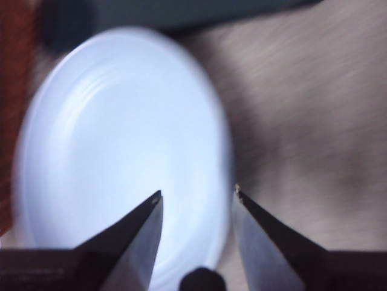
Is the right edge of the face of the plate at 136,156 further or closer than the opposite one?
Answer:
closer
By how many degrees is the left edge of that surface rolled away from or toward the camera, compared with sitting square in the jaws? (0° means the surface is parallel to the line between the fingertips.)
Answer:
away from the camera by 29 deg
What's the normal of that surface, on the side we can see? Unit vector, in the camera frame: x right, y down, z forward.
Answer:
x=-0.49, y=-0.01, z=-0.87
